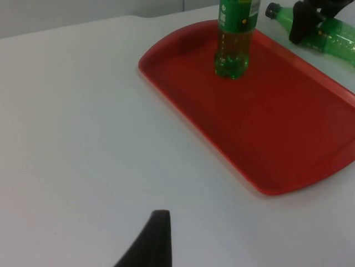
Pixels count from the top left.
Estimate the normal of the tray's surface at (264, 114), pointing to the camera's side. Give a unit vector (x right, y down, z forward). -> (0.01, -0.66, -0.75)
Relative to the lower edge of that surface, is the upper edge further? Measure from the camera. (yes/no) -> Yes.
